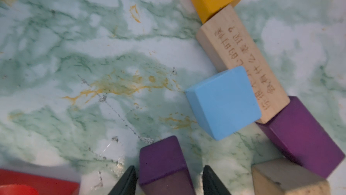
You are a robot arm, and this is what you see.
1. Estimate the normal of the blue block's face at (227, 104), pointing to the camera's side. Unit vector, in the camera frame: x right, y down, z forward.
[0.07, 0.03, -1.00]
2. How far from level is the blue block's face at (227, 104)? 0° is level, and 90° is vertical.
3 degrees
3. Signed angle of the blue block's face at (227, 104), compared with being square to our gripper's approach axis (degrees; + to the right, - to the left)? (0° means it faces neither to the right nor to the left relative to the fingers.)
2
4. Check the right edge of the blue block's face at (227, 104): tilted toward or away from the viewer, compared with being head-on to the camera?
away from the viewer
